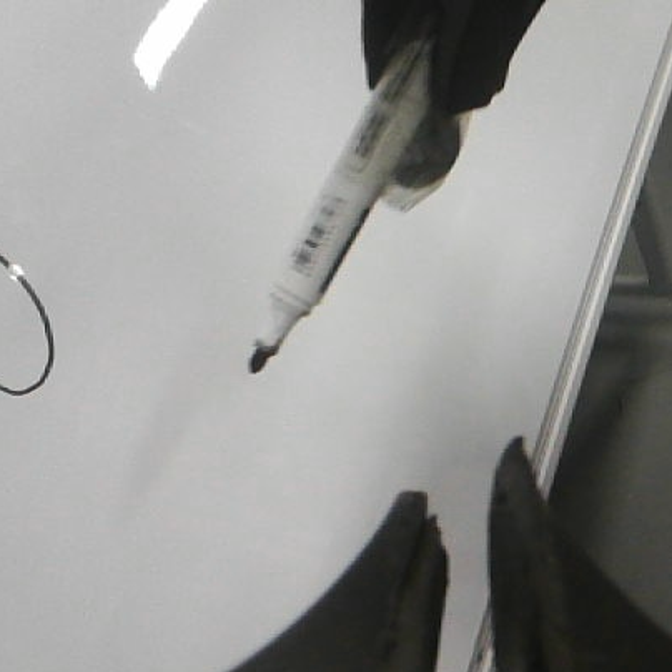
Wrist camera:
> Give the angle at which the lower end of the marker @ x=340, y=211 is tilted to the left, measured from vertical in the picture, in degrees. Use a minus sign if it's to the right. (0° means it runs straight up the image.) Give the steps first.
Ends: lower x=254, y=372; upper x=430, y=42
Result: 28
